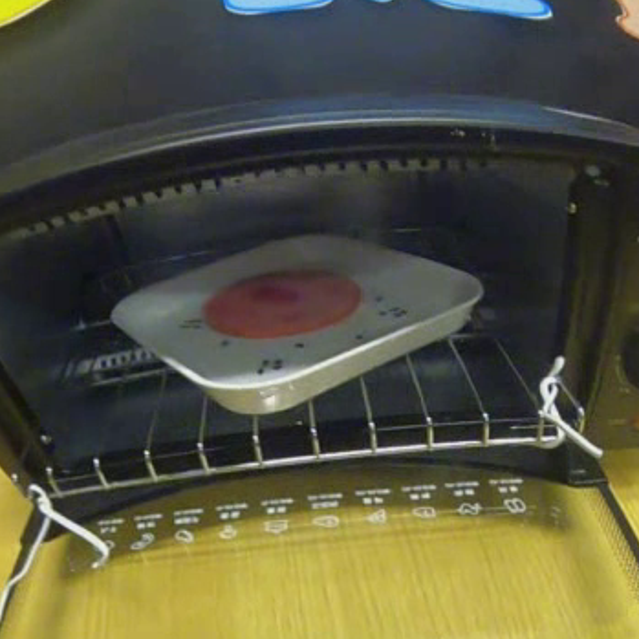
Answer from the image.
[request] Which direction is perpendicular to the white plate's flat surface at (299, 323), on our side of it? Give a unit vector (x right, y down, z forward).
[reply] (-0.11, -0.84, -0.53)
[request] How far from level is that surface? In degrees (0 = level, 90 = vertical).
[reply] 7°
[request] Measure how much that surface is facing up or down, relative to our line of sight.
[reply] up by 57°
